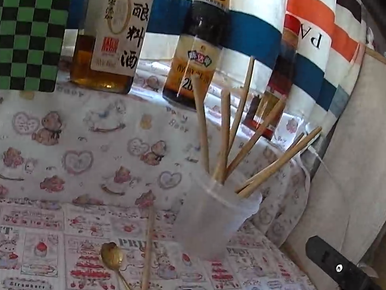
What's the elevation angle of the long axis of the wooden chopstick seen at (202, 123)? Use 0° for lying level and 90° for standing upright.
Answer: 55 degrees.
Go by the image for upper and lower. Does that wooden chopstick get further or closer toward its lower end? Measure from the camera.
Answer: Further.
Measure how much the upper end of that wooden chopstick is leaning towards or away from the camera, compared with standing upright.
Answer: Towards the camera by 28 degrees.
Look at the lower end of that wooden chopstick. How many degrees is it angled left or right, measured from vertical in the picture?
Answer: Right by 6 degrees.
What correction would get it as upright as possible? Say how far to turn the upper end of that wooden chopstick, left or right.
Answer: Turn it right by 25 degrees.
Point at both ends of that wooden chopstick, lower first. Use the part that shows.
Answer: (205, 173) and (194, 75)
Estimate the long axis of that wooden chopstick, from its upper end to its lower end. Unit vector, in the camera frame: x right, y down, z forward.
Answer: x=0.07, y=0.79, z=0.61
